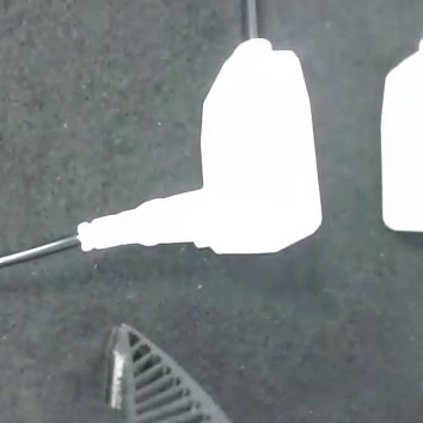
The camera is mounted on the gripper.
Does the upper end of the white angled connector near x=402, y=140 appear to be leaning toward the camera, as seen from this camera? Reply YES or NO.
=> NO
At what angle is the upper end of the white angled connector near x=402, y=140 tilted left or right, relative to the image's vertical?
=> 1 degree right
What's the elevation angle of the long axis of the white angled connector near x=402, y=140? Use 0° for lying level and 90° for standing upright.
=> 3 degrees
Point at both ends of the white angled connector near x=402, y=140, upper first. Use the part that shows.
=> x=404, y=43 and x=400, y=231
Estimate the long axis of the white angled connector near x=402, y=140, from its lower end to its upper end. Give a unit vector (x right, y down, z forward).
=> x=0.04, y=-0.98, z=0.20
